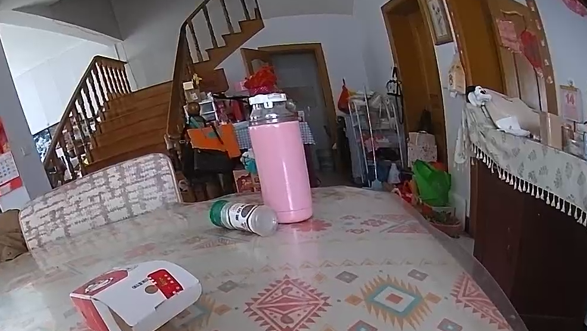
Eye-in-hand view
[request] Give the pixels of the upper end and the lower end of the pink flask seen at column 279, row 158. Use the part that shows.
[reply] column 265, row 94 and column 291, row 223
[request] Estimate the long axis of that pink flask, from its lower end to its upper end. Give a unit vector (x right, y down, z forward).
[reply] [-0.14, -0.99, -0.09]
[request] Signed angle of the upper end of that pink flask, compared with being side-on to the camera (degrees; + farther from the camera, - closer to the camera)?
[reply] -4
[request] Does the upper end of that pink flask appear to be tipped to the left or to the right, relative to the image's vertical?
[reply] left
